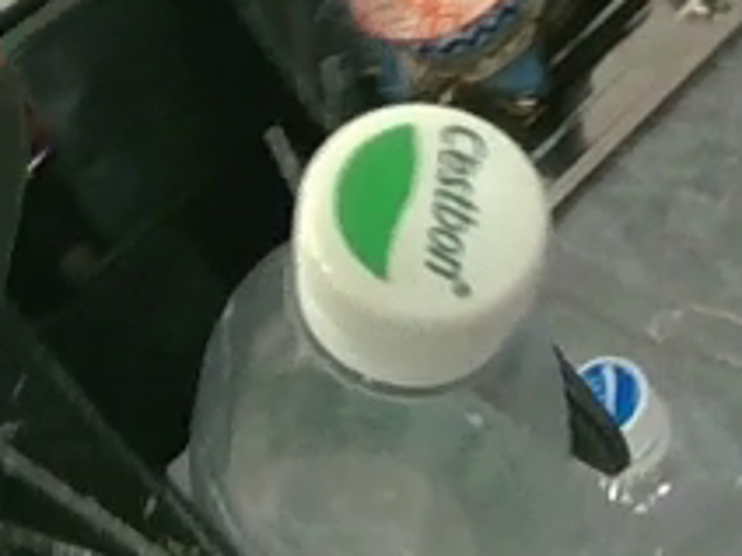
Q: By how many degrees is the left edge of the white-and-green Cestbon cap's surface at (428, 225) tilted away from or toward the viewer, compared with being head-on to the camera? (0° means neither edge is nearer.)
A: 4° toward
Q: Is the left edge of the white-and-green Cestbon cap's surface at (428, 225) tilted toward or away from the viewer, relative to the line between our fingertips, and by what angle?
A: 4° toward
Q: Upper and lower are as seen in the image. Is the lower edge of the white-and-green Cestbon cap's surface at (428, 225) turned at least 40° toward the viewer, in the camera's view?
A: No
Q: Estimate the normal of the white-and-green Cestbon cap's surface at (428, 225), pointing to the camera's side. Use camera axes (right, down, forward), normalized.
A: (0.04, -0.30, -0.95)
